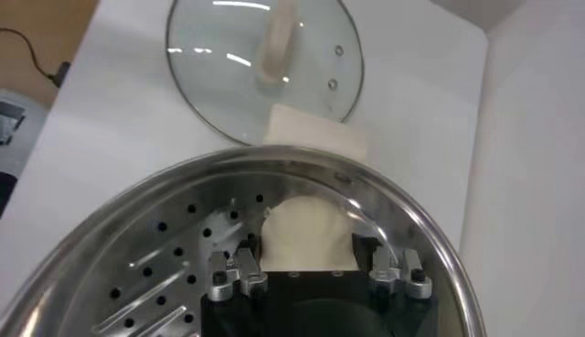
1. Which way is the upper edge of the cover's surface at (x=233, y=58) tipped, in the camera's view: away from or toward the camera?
away from the camera
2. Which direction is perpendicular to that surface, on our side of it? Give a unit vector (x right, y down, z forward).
[0.26, -0.18, -0.95]
